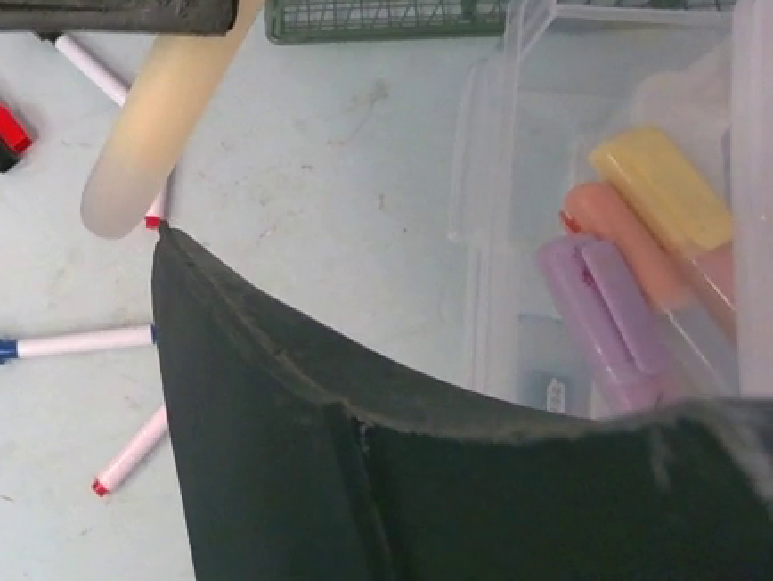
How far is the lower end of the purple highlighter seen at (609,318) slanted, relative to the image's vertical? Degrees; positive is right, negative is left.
24
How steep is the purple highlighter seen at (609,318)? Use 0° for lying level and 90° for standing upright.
5 deg
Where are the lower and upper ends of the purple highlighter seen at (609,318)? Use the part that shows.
(650,409) and (572,235)
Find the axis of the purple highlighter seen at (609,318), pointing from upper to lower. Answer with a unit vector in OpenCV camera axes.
[0.30, 0.95, 0.00]
